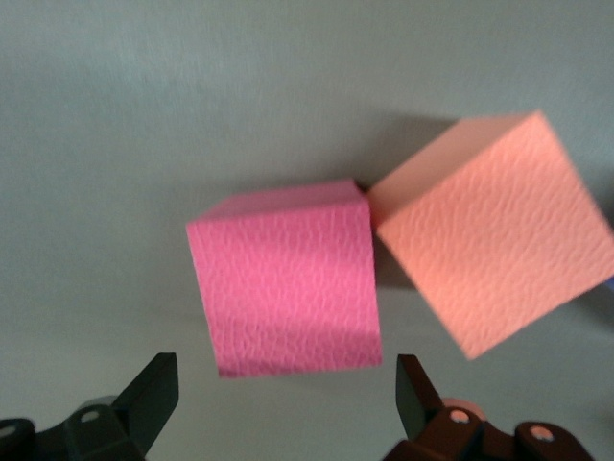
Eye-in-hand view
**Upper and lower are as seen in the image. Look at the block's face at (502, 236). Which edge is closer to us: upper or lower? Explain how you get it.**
Normal (right, down, forward): [-0.04, 0.26, -0.97]
Result: the upper edge

